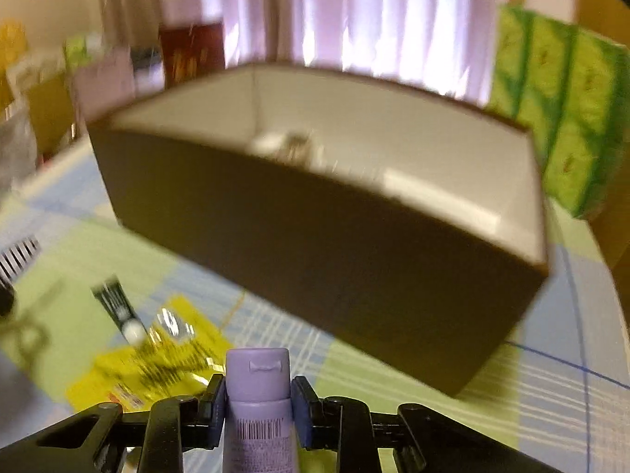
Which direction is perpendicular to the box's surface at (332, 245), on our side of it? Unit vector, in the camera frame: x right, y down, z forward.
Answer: x=-0.50, y=0.53, z=-0.69
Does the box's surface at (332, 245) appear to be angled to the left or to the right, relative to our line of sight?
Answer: left
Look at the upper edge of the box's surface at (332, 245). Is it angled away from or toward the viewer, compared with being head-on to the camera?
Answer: toward
